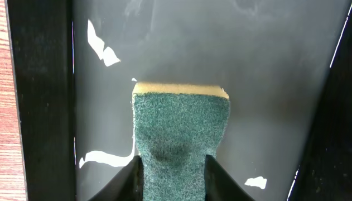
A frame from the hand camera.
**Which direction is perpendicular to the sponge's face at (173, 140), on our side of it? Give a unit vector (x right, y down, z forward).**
[0.02, 0.25, -0.97]

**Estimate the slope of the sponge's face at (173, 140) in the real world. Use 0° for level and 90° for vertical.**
1 degree.

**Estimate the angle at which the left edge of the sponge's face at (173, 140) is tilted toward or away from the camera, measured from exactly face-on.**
1 degree toward.

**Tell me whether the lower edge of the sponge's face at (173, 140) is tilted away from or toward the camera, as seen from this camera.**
Away.

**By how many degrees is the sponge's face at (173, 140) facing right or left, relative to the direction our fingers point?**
1 degree right.

